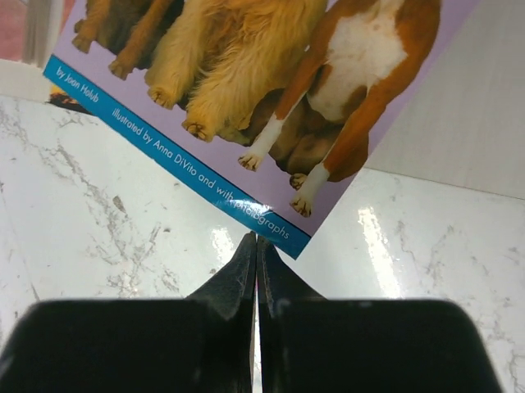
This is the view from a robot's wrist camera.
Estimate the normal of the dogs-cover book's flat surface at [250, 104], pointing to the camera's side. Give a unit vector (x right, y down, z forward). x=-0.22, y=0.02, z=-0.98
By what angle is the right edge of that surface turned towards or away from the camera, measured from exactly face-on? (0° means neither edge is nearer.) towards by 15 degrees
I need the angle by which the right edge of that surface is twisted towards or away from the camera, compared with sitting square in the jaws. towards by 13 degrees
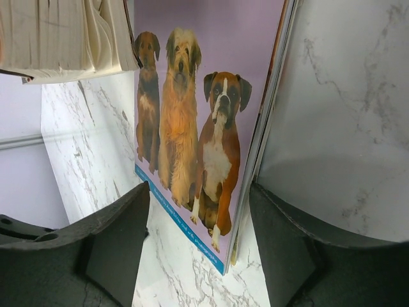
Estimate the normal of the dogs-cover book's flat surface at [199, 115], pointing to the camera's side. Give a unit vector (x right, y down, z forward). x=-0.79, y=0.16, z=-0.59
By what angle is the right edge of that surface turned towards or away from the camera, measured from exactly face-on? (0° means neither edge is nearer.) towards by 54 degrees
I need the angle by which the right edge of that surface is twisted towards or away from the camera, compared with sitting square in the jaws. towards by 53 degrees
